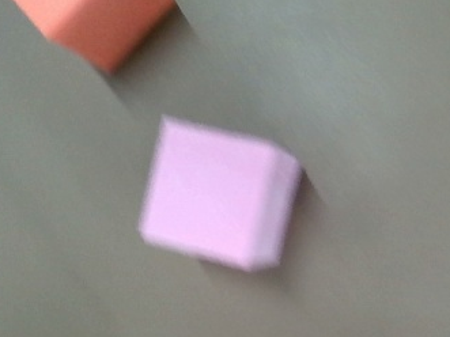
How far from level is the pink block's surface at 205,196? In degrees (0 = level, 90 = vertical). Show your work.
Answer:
Normal (right, down, forward): x=-0.32, y=-0.11, z=-0.94
Up: x=-0.33, y=-0.11, z=-0.94
Result: 0 deg
